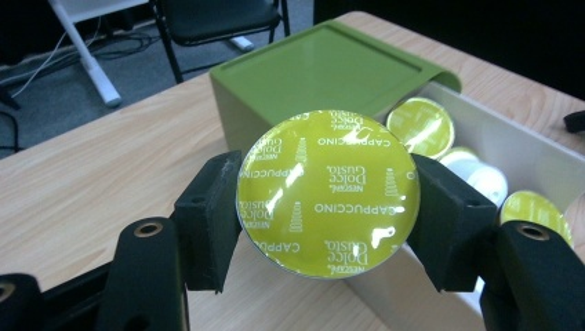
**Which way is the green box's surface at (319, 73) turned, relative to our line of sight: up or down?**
up

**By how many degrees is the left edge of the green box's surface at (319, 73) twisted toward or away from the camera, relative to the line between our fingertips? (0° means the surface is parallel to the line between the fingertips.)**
away by 2 degrees

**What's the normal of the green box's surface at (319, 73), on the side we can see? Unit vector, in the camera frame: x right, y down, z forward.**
[-0.04, -0.66, -0.75]

